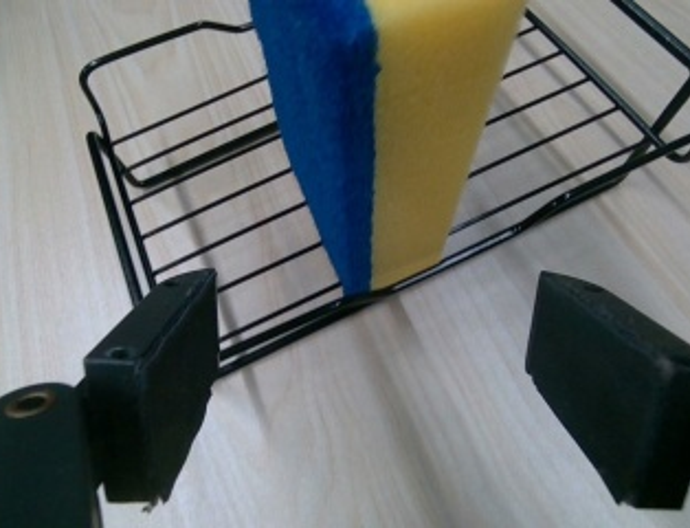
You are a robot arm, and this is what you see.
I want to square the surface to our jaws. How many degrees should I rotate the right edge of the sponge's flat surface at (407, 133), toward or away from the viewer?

turn it toward the viewer by 20°

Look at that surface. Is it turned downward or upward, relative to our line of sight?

downward

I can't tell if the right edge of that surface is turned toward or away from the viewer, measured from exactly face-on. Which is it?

away from the viewer

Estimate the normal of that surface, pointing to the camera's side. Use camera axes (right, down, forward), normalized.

x=0.35, y=0.84, z=-0.42

